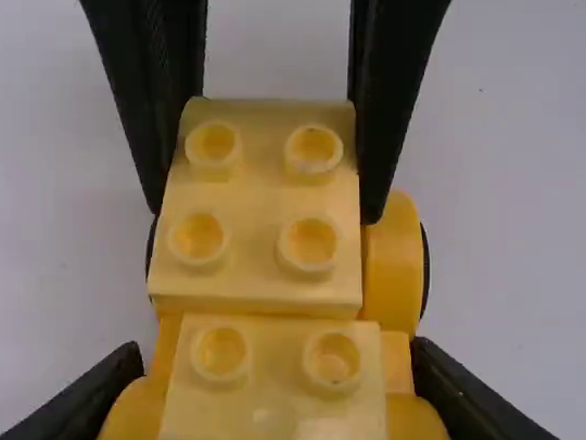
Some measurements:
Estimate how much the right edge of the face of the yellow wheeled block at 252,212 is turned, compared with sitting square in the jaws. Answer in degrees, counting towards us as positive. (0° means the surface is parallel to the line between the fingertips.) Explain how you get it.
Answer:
Normal (right, down, forward): x=0.01, y=-0.31, z=-0.95
Line between the fingertips: x=1.00, y=-0.01, z=0.04
Result: 2
